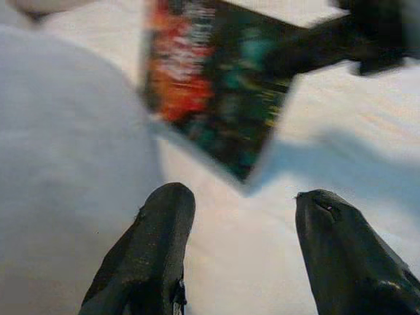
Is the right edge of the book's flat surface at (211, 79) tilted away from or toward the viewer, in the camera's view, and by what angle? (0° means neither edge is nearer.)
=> 45 degrees toward the viewer.
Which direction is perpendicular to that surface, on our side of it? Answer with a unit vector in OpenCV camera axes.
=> (-0.71, 0.20, -0.67)
